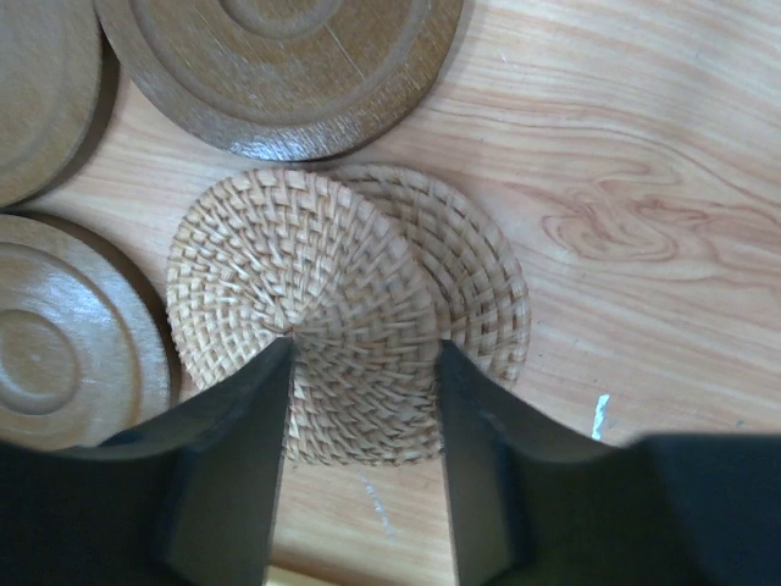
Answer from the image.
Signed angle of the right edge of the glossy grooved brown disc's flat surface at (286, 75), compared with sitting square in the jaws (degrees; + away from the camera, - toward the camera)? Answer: -3
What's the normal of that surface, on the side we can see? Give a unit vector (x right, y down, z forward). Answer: (-0.04, 0.25, -0.97)
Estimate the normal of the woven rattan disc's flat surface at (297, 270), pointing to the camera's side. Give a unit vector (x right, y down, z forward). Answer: (-0.26, 0.17, -0.95)
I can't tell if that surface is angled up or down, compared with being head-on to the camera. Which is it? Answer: down
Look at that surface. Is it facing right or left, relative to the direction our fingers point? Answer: left
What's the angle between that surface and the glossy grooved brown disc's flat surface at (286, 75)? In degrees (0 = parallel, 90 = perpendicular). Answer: 13 degrees
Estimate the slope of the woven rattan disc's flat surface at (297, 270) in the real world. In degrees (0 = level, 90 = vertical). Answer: 13 degrees
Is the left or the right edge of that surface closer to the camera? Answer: the right edge
